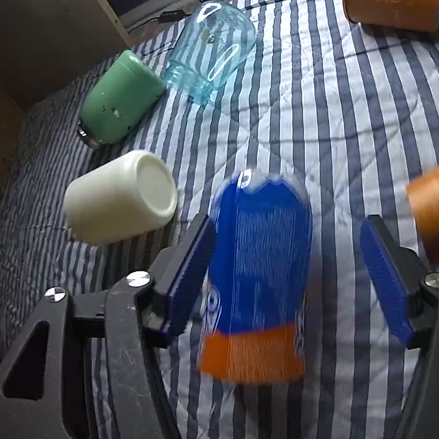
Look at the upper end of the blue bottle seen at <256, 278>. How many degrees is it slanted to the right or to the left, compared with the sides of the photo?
4 degrees to the right
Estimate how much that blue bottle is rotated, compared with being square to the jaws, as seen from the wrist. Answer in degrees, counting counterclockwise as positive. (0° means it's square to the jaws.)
-4
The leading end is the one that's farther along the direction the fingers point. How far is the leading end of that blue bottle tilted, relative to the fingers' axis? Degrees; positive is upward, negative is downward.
49
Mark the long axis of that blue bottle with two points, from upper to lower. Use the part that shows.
<264, 169> and <250, 386>
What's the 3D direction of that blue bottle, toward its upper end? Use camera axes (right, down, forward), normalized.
x=0.12, y=-0.98, z=0.18
